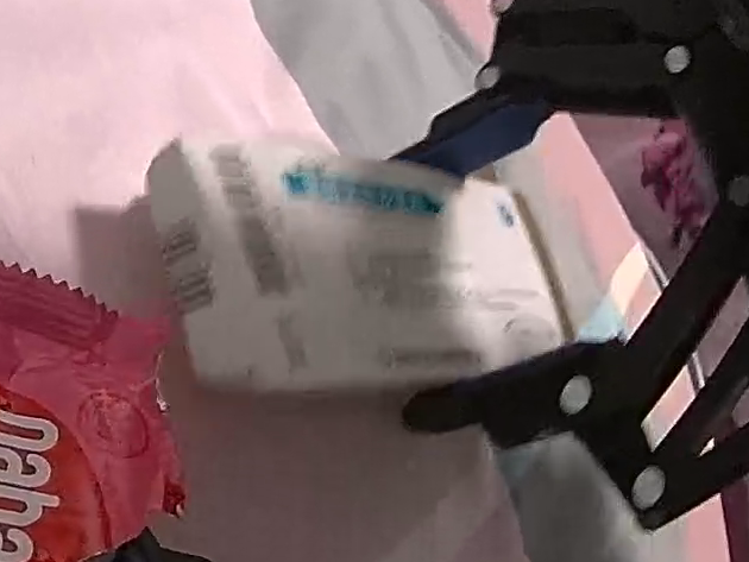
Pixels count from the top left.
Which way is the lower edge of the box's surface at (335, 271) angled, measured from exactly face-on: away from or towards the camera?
towards
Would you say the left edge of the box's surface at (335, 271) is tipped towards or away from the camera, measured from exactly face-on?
towards
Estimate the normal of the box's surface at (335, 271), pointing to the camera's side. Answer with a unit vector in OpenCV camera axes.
[0.62, -0.47, -0.63]
